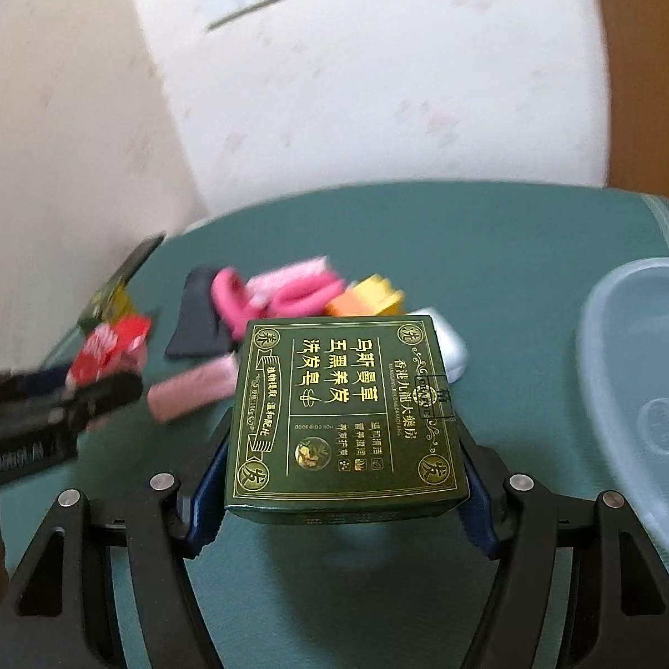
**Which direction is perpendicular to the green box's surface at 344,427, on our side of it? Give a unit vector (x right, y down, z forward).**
x=-0.02, y=-0.60, z=-0.80

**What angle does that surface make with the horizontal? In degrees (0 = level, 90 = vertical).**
16 degrees

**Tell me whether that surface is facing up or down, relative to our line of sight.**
up

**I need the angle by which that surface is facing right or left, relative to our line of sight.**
0 degrees

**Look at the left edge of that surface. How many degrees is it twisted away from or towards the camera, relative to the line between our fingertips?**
0 degrees

